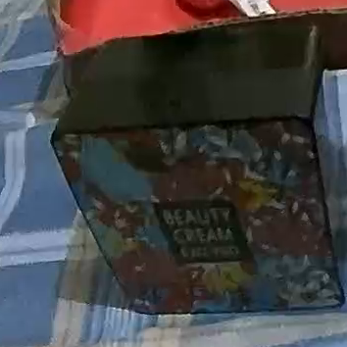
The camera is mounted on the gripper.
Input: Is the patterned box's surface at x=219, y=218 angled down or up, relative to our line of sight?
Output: down
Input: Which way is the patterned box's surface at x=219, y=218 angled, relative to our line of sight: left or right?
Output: left
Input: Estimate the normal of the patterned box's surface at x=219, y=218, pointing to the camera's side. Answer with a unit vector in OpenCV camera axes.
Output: [-0.19, 0.66, -0.73]
